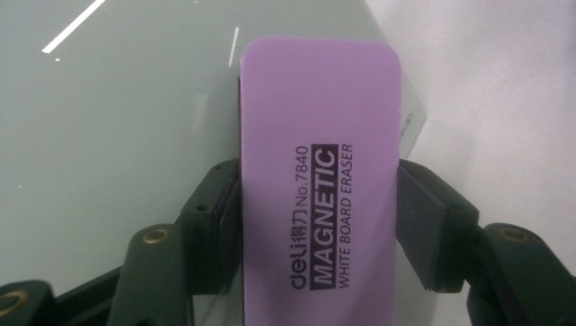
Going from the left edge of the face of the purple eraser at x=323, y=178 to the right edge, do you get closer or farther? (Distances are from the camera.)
Farther.

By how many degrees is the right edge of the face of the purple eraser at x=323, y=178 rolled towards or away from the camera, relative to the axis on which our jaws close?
Away from the camera by 6 deg.

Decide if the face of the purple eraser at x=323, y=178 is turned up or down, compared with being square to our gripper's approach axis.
Up.

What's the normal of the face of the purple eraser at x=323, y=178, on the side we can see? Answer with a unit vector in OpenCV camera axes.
x=0.10, y=-0.01, z=-0.99

